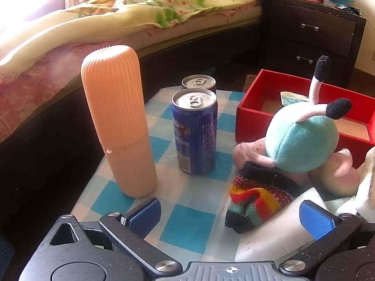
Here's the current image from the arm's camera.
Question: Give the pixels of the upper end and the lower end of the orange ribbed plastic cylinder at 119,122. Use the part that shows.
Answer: 107,47 and 141,196

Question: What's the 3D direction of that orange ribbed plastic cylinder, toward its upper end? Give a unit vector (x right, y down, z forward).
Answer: [-0.02, -0.77, -0.64]

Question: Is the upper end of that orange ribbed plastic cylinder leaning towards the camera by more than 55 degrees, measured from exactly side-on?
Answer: No.

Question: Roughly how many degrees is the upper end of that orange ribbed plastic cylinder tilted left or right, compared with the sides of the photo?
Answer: Left by 13 degrees.

